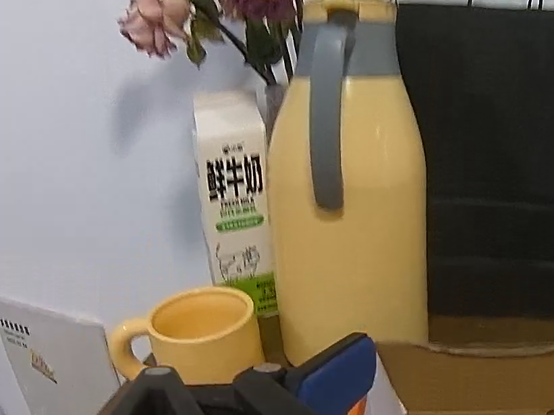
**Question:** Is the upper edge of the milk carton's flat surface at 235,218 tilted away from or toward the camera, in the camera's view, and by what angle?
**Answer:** Toward by 14 degrees.

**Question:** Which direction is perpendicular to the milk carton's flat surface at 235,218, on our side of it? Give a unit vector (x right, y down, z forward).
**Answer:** [0.18, 0.23, -0.96]

